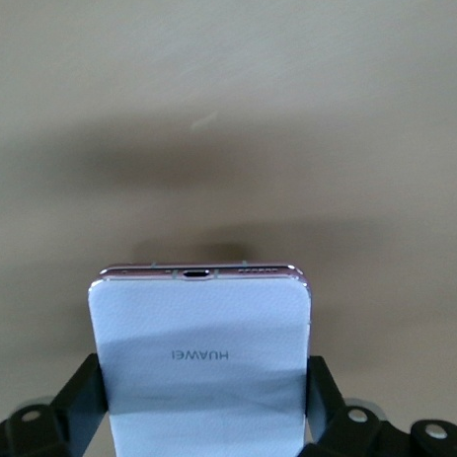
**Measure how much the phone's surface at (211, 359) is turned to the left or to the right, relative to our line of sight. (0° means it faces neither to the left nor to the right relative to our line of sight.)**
To the left by 4 degrees

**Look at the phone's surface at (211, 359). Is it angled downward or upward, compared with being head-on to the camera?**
Downward

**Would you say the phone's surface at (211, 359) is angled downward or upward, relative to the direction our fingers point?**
Downward

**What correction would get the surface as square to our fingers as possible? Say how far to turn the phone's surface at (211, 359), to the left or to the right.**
Turn it to the right by 1 degree

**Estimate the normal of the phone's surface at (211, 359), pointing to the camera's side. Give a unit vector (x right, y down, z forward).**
[-0.02, 0.30, -0.95]

